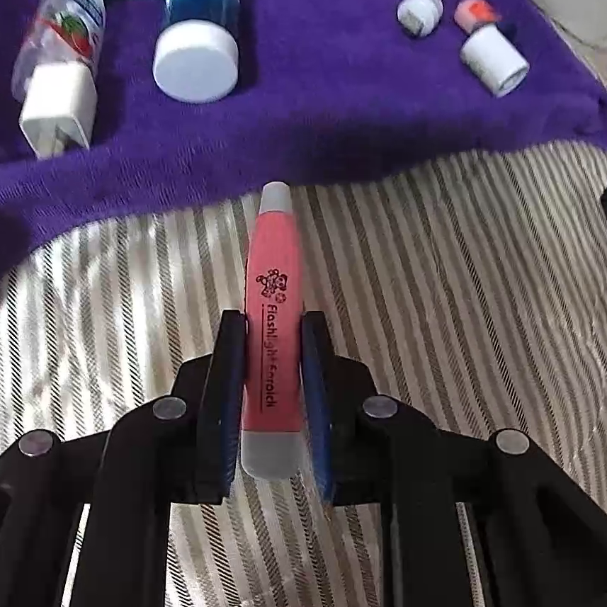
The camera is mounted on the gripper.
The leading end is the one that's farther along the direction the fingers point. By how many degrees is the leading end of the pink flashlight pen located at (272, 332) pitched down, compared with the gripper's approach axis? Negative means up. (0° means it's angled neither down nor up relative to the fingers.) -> -51
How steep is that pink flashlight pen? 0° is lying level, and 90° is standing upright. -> 3°
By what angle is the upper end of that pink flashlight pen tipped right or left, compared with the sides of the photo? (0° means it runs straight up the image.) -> 0°
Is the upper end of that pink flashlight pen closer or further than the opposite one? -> further
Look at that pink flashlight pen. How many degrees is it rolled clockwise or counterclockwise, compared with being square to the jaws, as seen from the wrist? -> 0°
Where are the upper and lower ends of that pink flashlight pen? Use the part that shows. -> (273, 182) and (272, 480)
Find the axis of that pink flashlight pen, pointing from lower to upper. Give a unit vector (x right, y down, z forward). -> [-0.02, -0.98, 0.20]
